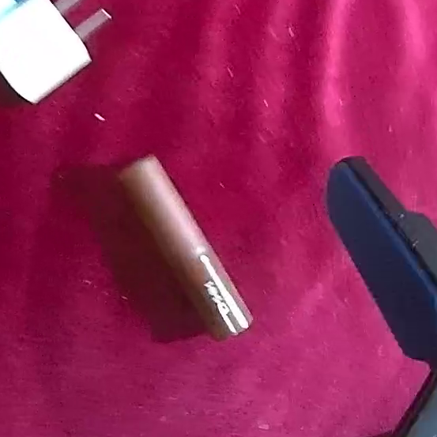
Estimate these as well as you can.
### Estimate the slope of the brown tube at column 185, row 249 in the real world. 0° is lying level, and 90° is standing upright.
3 degrees.

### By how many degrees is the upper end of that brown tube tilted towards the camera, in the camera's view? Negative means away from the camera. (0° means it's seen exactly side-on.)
7

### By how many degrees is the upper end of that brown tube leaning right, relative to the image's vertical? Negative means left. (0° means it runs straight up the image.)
-33

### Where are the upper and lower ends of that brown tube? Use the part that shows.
column 131, row 164 and column 241, row 332

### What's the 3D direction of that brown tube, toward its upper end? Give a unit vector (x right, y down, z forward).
[-0.54, -0.84, -0.10]

